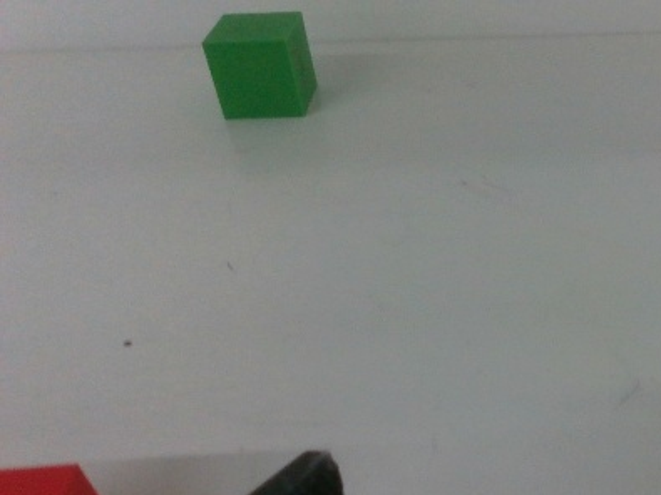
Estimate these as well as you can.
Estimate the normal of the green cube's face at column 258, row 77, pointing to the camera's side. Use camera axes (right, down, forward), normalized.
[-0.16, 0.63, -0.76]
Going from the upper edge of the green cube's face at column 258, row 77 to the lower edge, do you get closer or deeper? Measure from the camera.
deeper
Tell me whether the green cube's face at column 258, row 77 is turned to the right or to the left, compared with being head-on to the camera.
left
